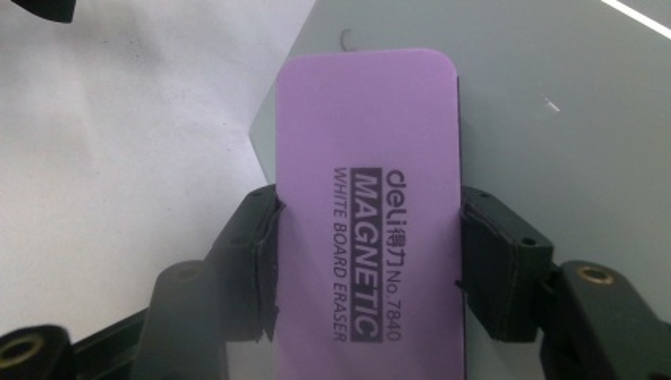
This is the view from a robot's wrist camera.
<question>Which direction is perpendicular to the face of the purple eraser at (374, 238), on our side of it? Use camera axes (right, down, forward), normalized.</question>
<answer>x=-0.14, y=-0.03, z=-0.99</answer>
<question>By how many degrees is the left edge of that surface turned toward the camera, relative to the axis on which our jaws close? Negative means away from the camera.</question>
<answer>-8</answer>
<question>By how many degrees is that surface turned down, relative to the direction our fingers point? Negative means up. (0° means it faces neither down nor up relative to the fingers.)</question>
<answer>-20</answer>
